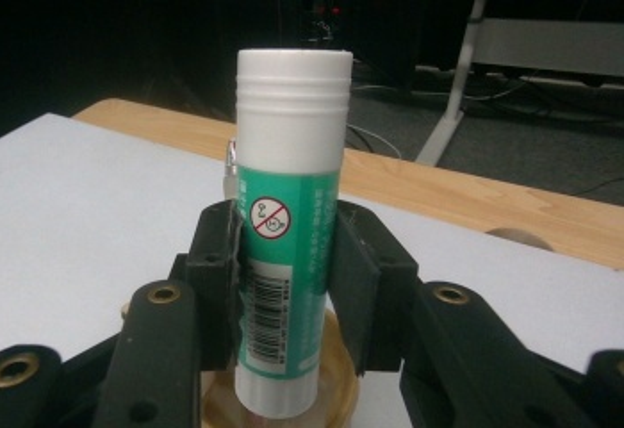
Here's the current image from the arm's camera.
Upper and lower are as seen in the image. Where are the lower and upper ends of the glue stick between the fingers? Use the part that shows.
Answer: 274,418 and 297,50
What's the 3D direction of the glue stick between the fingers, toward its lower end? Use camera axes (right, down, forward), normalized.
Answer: (-0.08, 0.95, 0.31)
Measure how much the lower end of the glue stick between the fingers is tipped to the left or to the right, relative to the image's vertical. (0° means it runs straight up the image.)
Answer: 4° left
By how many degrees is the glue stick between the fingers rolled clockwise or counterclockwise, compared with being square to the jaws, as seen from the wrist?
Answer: 1° CW
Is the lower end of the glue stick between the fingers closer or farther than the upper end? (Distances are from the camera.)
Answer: farther
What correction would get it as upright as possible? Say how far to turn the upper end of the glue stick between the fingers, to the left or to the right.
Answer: turn it 7° left
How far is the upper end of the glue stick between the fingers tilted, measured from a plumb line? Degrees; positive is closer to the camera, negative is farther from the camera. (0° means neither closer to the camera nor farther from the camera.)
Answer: -23
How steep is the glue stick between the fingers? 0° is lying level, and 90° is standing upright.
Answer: 66°
